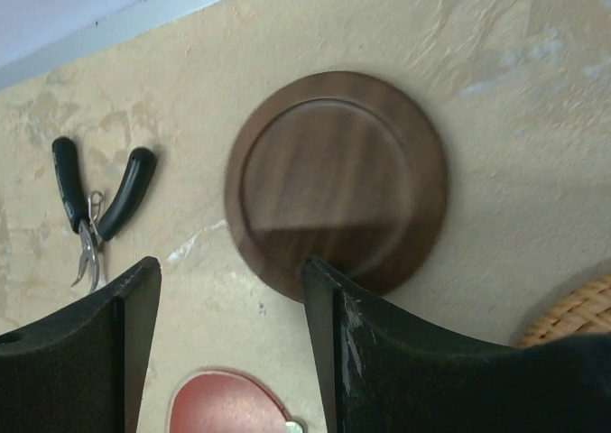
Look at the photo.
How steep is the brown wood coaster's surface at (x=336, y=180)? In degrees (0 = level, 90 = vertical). 6°
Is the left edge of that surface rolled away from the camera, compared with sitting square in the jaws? yes
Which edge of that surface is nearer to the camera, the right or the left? the right edge
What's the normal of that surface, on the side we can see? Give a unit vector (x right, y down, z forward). (-0.31, 0.00, -0.95)
